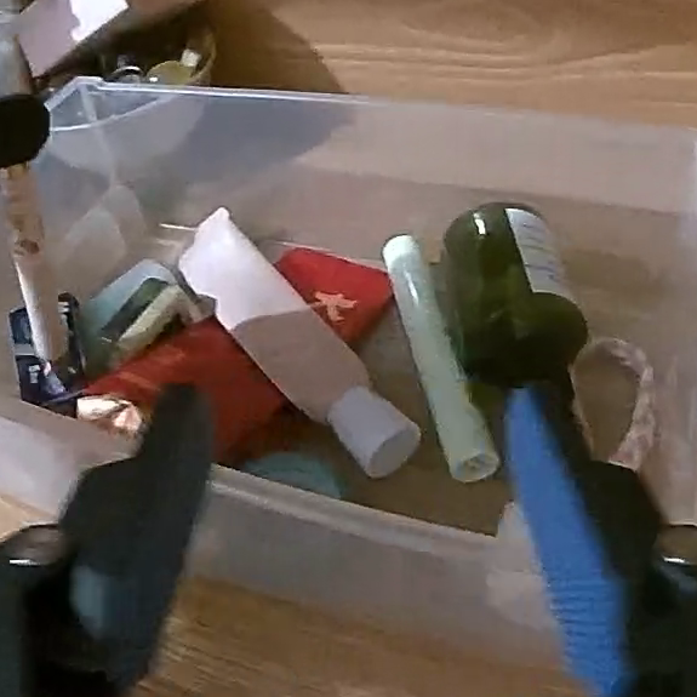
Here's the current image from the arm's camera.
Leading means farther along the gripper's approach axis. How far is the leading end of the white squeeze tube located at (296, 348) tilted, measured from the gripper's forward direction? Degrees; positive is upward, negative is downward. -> 17
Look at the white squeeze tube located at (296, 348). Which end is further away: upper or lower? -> Upper.
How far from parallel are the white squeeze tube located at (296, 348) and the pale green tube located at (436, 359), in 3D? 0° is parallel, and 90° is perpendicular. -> 23 degrees.
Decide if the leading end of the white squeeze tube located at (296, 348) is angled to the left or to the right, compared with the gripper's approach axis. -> Left.
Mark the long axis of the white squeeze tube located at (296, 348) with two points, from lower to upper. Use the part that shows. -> (400, 465) and (194, 229)
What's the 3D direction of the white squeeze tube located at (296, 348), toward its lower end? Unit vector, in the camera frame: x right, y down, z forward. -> x=0.54, y=0.56, z=-0.63
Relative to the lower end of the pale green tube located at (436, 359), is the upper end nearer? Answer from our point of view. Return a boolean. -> False
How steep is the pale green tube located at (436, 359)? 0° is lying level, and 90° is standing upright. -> 4 degrees.
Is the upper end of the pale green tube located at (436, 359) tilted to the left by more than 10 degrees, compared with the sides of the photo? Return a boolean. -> True
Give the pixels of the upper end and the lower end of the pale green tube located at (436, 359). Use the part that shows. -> (394, 236) and (477, 481)
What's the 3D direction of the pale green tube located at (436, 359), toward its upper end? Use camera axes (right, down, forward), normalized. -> x=-0.18, y=-0.76, z=0.63
